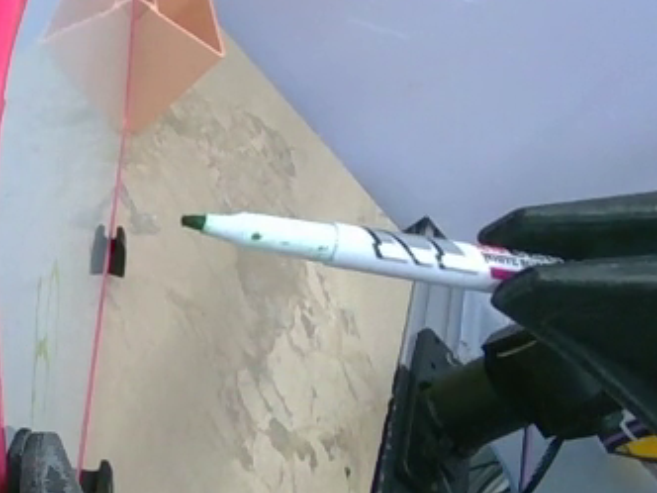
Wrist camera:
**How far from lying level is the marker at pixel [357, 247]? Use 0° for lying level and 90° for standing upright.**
30°

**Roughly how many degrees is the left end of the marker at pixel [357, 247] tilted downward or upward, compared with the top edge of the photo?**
9° up

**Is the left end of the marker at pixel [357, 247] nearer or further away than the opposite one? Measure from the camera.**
Nearer

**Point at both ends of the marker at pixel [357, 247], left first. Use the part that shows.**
[182, 219] and [555, 279]

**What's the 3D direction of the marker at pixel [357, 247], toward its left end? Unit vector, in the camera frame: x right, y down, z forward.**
[-0.94, -0.17, -0.31]

